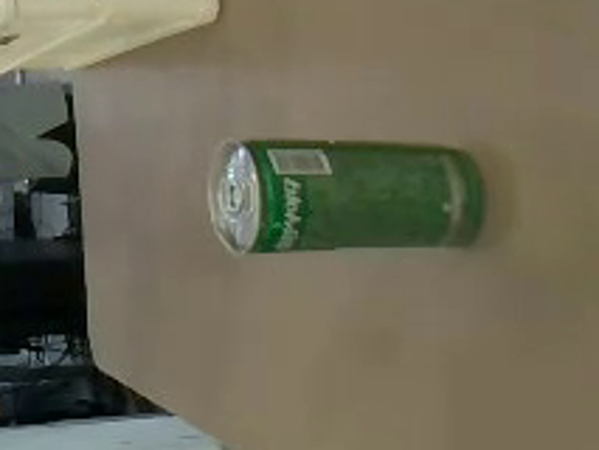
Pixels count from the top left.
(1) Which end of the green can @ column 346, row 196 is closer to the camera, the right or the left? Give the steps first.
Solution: Ends: right column 482, row 202; left column 209, row 194
Axis, left to right (right, down, forward): x=0.88, y=-0.01, z=0.47
Result: Left
